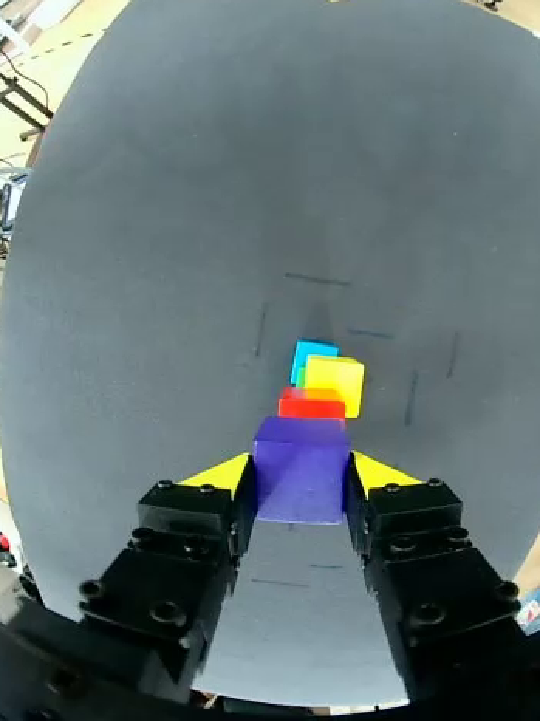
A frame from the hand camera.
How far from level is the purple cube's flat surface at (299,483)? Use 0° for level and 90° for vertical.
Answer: 2°
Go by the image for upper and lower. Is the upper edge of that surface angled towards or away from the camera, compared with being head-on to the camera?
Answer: towards
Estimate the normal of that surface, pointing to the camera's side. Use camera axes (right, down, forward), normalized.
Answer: [-0.15, 0.13, -0.98]
